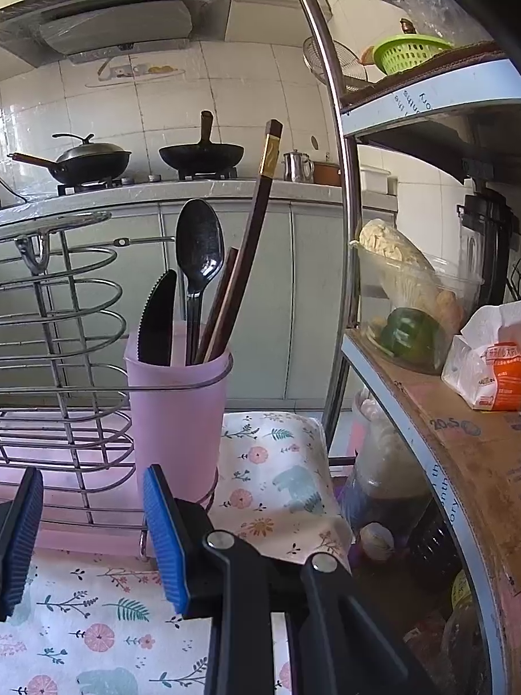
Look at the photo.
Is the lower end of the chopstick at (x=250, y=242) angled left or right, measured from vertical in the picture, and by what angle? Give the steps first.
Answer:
Ends: lower (x=211, y=363); upper (x=277, y=120)
Result: left by 15°
